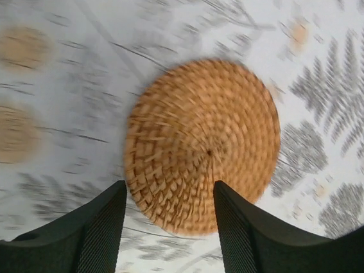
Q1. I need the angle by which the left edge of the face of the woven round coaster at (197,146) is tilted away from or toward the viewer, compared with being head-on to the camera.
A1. Toward by 28°.

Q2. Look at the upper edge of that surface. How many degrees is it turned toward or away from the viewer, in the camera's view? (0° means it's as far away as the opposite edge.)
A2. Toward by 10°.

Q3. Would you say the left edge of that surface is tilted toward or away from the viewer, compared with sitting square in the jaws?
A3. Toward.

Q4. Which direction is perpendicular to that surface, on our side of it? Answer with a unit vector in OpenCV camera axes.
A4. x=0.41, y=0.12, z=-0.90

